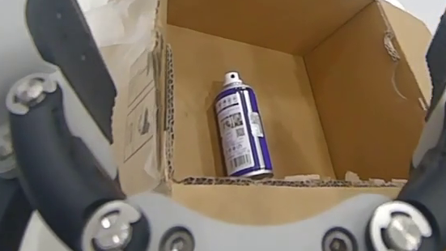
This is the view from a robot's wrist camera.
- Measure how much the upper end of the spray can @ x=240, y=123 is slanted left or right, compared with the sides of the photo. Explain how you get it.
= Ends: upper x=229, y=72; lower x=252, y=180
Result: 12 degrees left
